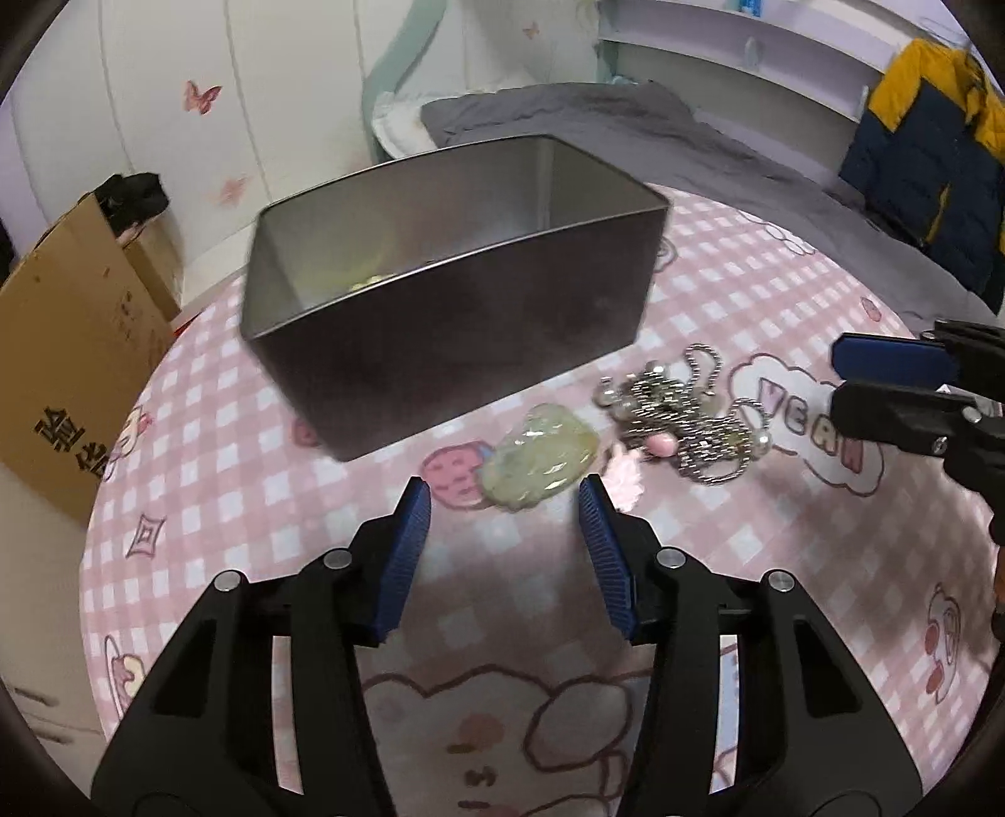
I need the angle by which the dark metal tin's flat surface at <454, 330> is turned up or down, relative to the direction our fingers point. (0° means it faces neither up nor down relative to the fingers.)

36 deg down

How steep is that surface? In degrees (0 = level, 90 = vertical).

90 deg

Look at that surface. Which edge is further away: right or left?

the right edge

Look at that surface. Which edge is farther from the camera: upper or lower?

the lower edge

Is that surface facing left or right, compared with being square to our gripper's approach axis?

right

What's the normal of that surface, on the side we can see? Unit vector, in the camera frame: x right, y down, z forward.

[0.43, 0.74, -0.52]

